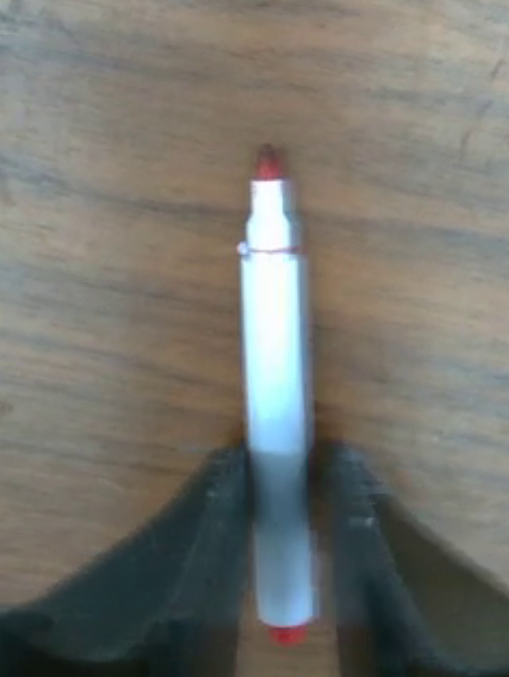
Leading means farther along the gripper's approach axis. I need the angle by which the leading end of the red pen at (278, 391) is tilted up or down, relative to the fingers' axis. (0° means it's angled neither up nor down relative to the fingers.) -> Up by 53 degrees.
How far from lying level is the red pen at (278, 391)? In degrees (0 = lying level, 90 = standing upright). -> 5 degrees.
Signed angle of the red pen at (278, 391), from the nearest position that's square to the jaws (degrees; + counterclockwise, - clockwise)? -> 2
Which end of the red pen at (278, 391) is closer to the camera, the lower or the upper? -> Upper.
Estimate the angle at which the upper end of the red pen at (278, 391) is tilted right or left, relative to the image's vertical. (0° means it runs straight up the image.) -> Left by 2 degrees.
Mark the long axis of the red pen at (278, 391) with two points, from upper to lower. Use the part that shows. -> (269, 149) and (287, 637)
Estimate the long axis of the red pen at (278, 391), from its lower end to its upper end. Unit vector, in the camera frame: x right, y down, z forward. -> [-0.04, -0.98, -0.21]
